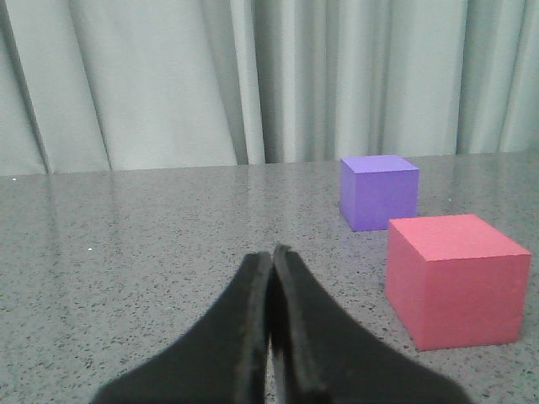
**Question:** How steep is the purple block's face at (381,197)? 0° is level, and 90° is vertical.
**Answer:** 90°

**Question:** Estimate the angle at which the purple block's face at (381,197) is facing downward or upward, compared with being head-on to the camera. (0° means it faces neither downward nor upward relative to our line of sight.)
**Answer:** 21° down

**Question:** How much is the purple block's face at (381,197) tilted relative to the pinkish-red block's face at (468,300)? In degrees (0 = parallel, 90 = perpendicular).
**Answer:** 1°

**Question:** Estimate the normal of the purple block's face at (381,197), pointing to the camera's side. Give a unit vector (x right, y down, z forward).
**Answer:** x=0.06, y=0.35, z=-0.94

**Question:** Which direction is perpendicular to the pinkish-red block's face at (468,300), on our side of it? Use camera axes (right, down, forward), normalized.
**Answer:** x=0.04, y=0.35, z=-0.94

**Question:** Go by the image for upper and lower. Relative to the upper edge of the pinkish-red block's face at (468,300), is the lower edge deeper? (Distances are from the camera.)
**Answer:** yes

